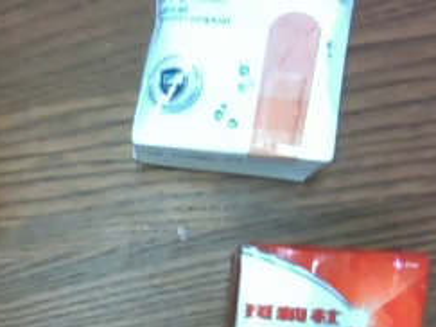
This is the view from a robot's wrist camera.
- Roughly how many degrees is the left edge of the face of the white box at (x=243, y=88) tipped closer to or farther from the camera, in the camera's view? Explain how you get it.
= Normal (right, down, forward): (0.06, -0.13, -0.99)
Result: closer by 5 deg
